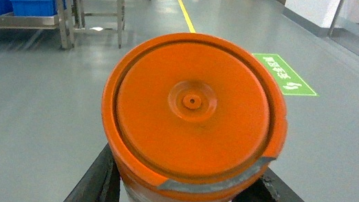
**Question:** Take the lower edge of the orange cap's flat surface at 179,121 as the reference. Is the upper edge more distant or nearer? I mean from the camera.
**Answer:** More distant.

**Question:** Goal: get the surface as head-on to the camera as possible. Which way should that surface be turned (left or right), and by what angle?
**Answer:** Turn it 6 degrees left.

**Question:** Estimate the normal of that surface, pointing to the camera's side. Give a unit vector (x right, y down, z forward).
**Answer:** (0.10, -0.27, -0.96)

